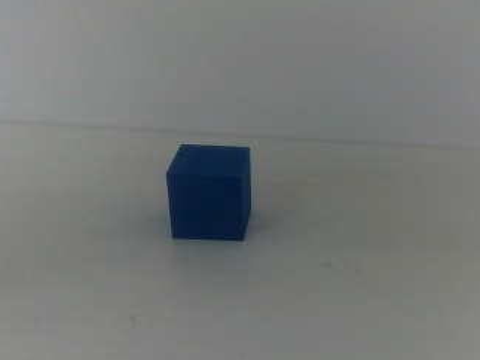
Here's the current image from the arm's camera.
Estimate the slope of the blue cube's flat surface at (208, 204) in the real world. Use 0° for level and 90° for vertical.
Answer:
86 deg
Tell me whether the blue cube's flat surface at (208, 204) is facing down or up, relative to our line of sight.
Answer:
down
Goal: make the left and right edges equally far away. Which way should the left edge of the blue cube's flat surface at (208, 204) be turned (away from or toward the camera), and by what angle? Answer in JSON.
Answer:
{"turn": "toward", "degrees": 8}
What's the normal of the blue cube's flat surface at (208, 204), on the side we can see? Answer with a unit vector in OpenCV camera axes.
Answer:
(-0.08, 0.48, -0.87)
